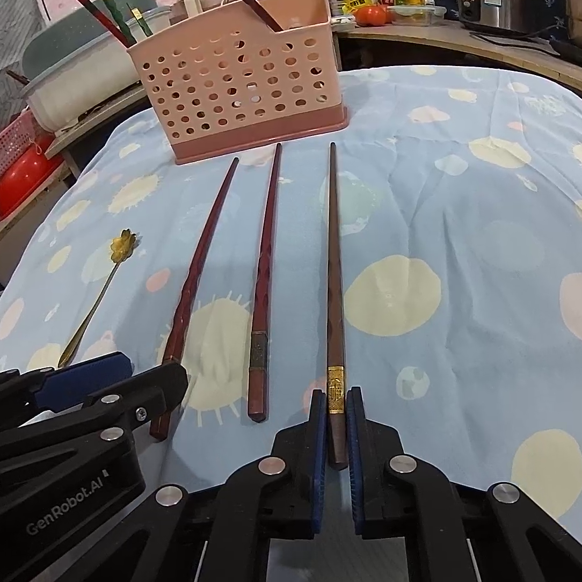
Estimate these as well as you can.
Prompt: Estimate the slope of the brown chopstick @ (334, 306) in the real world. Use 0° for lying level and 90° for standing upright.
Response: 3 degrees

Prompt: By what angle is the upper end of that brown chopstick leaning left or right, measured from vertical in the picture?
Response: 1 degree left

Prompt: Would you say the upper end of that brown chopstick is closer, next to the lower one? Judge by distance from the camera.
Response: Nope

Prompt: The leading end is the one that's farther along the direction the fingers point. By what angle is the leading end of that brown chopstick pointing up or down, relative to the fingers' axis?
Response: 39 degrees up

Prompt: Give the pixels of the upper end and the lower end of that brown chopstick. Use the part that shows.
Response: (332, 143) and (337, 470)

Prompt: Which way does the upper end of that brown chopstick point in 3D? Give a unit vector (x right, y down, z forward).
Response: (0.07, -0.75, 0.66)

